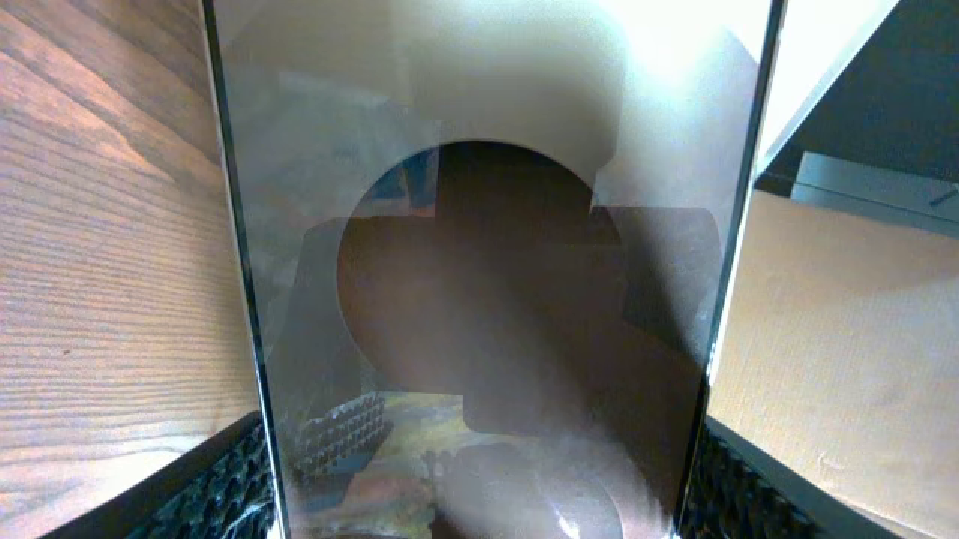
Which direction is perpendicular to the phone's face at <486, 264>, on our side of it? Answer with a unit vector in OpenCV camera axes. [-0.03, 0.31, -0.95]
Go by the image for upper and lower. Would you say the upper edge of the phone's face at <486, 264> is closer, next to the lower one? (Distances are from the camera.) Yes.
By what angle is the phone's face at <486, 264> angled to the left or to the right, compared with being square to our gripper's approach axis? Left by 1 deg.
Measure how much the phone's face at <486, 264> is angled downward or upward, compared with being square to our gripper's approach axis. Up by 8 deg.
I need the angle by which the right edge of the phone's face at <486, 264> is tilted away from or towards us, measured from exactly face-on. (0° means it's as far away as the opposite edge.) Towards by 1 deg.
